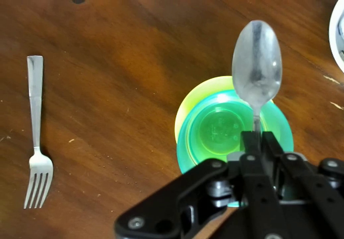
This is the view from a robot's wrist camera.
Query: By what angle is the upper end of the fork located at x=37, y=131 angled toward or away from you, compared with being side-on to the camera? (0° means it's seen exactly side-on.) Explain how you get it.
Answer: Ends: upper x=32, y=55; lower x=41, y=207
Axis, lower to upper (right, down, forward): (-0.04, -1.00, -0.02)
Result: 3° toward
